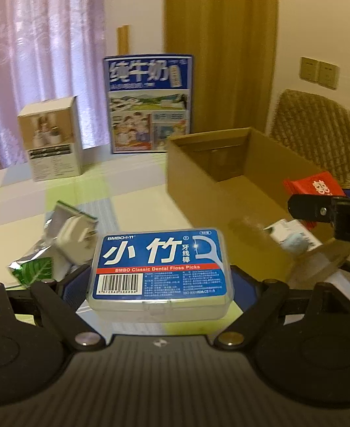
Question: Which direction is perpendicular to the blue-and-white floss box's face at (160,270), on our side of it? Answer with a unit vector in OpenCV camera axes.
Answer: (-0.06, -0.71, -0.71)

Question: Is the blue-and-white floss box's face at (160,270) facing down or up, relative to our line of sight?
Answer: up

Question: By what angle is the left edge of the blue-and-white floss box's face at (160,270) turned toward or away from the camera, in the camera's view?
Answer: away by 7 degrees

